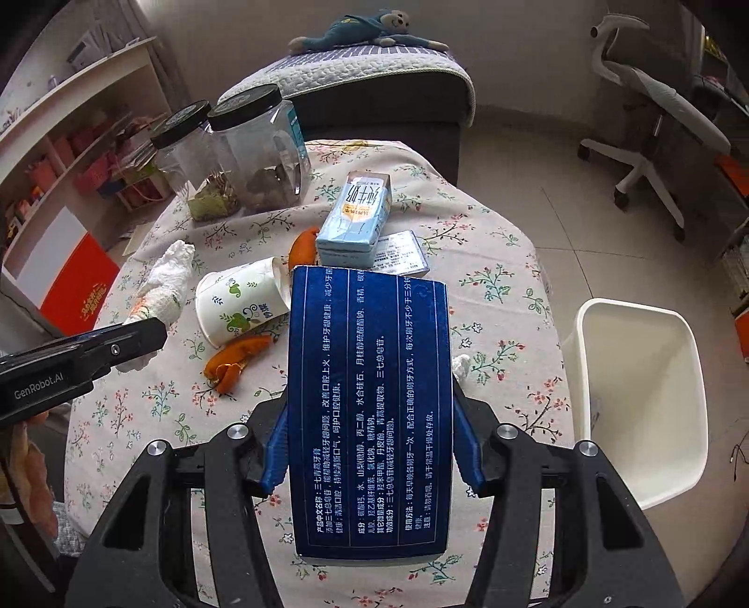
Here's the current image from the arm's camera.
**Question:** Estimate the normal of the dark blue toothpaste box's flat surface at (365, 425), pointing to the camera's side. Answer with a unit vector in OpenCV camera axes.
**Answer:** [0.12, -0.27, -0.95]

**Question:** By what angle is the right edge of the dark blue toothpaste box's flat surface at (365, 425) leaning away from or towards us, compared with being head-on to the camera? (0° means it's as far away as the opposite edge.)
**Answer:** 5° away.

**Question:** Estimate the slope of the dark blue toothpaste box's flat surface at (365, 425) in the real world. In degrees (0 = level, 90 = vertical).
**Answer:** 20°.

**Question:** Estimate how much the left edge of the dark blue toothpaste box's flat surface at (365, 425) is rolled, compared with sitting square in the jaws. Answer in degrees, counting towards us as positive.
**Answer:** 7

